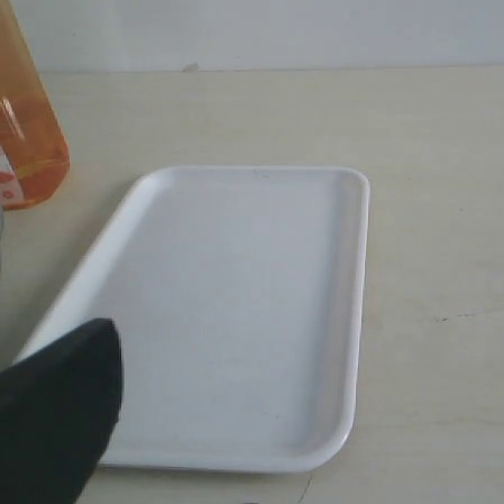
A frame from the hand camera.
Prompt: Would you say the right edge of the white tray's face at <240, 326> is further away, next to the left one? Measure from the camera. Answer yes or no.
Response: no

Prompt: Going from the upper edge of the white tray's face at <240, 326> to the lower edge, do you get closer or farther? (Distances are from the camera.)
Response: closer

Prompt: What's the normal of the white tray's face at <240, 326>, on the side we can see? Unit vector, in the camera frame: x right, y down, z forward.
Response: (-0.15, -0.75, -0.64)

